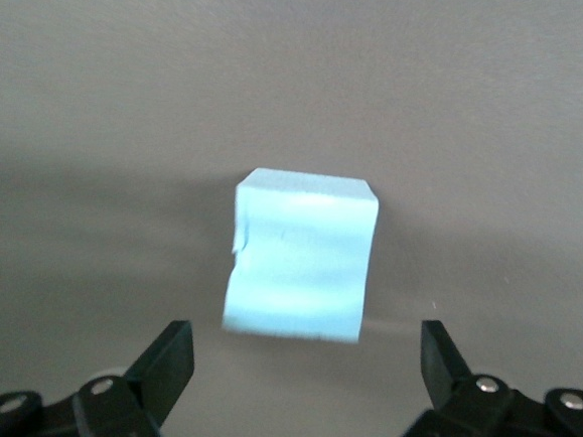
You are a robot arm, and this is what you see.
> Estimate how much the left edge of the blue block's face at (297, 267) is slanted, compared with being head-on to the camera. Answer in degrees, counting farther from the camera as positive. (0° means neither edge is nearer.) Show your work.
Normal (right, down, forward): x=-0.05, y=0.17, z=-0.98
Result: 2
